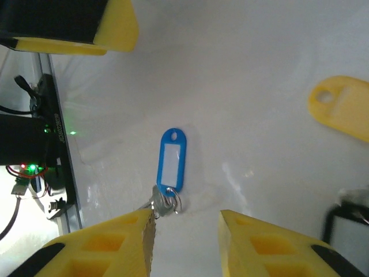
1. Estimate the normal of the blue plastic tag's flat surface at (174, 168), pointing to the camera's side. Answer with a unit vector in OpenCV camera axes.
[-0.58, -0.08, -0.81]
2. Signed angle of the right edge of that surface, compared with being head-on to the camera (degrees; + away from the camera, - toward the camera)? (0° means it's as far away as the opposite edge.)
-38
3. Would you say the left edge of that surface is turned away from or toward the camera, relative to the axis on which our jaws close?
away from the camera
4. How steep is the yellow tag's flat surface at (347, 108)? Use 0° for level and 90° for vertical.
1 degree
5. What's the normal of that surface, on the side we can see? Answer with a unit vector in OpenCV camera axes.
[-0.65, -0.05, -0.76]
